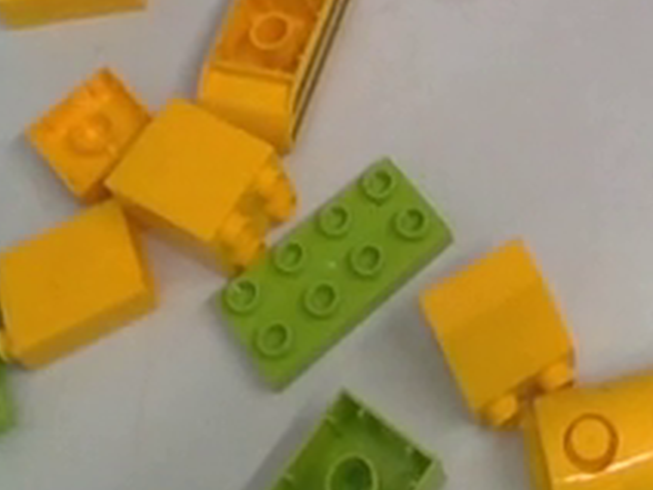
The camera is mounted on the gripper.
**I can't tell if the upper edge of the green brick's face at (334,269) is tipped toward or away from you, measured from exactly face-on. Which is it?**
away from me

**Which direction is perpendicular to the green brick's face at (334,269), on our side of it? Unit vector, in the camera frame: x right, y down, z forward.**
x=-0.19, y=-0.38, z=-0.91

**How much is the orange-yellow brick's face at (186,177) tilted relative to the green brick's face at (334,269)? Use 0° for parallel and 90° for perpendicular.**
3 degrees

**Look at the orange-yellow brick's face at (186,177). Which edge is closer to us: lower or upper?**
the lower edge

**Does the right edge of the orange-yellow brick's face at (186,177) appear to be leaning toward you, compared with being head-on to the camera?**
yes

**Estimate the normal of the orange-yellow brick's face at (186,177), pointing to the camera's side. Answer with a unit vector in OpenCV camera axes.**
x=-0.21, y=-0.33, z=-0.92

